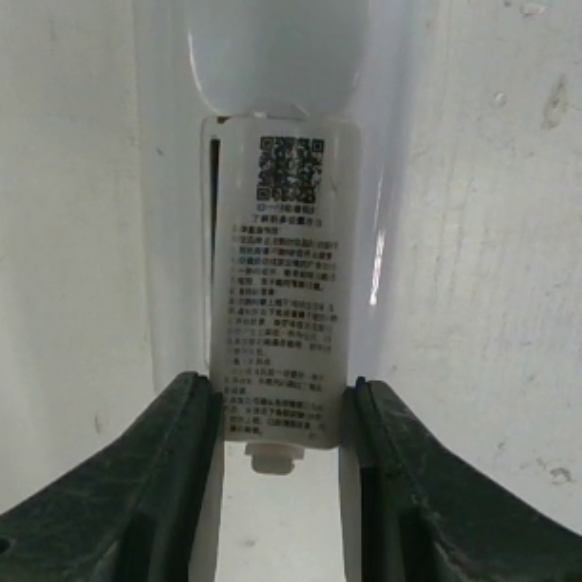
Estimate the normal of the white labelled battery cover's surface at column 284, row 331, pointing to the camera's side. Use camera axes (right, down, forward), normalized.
[-0.05, 0.11, -0.99]
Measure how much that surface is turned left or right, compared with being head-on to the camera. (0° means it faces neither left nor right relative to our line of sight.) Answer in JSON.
{"direction": "left", "degrees": 4}
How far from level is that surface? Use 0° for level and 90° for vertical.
28 degrees.
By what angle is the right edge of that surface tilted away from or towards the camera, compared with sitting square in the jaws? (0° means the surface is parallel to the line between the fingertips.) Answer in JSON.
{"direction": "towards", "degrees": 3}
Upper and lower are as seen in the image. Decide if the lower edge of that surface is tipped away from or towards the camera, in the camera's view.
Away.
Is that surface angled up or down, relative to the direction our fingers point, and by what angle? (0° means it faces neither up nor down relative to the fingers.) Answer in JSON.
{"direction": "up", "degrees": 44}
